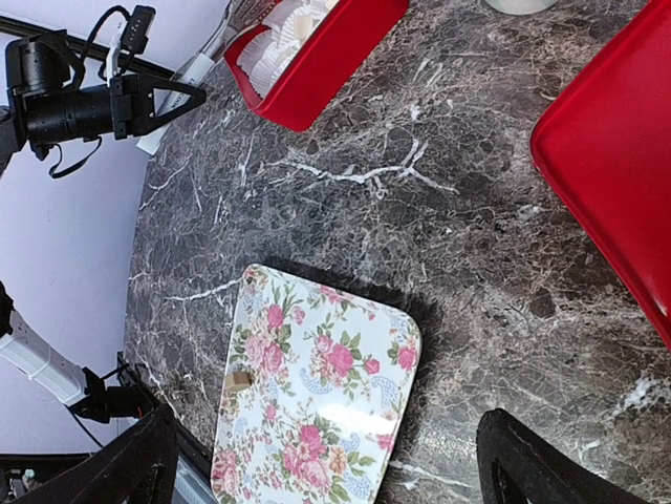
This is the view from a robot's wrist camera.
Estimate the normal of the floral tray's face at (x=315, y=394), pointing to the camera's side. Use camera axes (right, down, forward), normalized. [-0.68, -0.15, -0.72]
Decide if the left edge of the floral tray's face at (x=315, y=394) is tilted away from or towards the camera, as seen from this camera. away
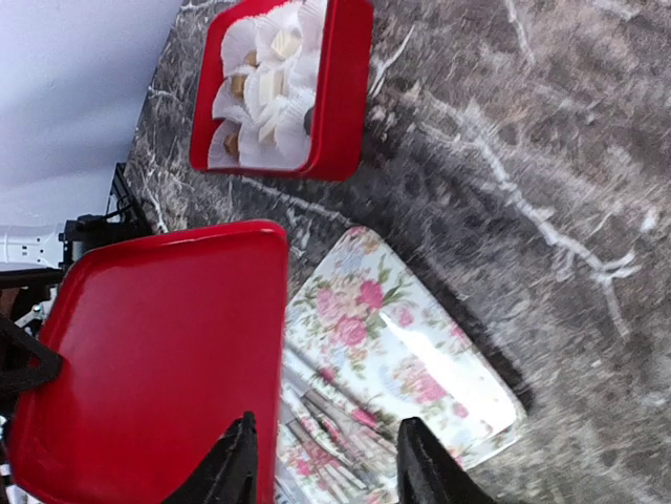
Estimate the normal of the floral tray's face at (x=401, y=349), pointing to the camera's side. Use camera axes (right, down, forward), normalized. [-0.60, 0.05, -0.80]
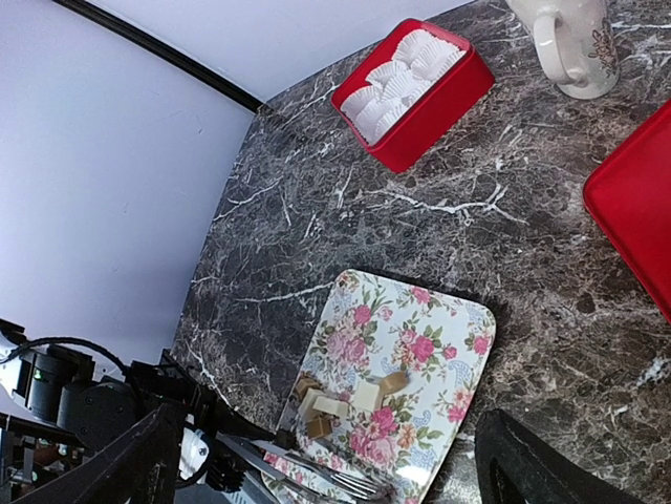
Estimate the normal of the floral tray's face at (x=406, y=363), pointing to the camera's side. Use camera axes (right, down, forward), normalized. [-0.69, -0.36, -0.62]
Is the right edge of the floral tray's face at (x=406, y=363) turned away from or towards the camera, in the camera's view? towards
